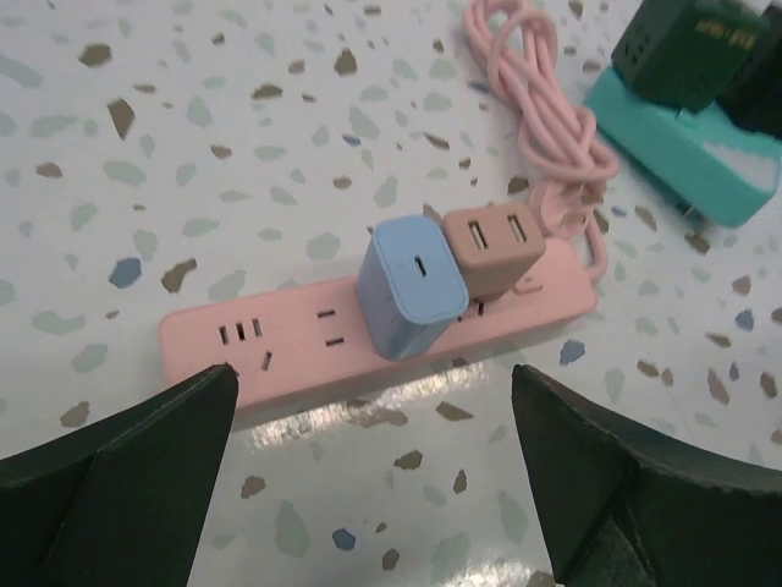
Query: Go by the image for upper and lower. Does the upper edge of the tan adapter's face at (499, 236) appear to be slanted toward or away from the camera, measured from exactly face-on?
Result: Away.
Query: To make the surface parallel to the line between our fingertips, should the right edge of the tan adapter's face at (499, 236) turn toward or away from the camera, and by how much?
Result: Turn it 13° toward the camera.
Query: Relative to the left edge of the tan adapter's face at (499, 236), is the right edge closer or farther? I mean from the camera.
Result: Farther.
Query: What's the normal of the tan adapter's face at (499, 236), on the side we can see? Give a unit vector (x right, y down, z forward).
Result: x=0.22, y=-0.40, z=-0.89
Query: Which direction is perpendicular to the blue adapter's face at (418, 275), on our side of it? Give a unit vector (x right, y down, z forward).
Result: x=0.20, y=-0.40, z=-0.90
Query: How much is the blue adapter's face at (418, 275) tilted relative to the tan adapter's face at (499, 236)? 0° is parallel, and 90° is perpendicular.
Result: 1°.
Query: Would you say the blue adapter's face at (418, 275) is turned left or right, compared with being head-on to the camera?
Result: Right.
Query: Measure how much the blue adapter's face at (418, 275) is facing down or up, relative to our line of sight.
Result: 26° up.
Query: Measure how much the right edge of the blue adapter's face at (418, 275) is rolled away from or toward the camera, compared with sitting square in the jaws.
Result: 12° away.
